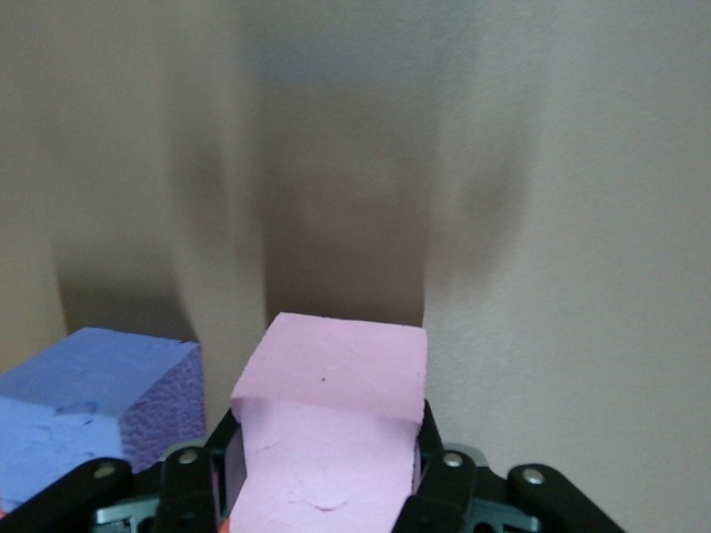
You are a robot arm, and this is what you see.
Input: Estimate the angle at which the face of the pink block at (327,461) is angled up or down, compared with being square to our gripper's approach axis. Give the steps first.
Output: Normal (right, down, forward): [-0.13, 0.31, -0.94]
Fingers: [0.01, -0.08, 1.00]
Result: 14 degrees down
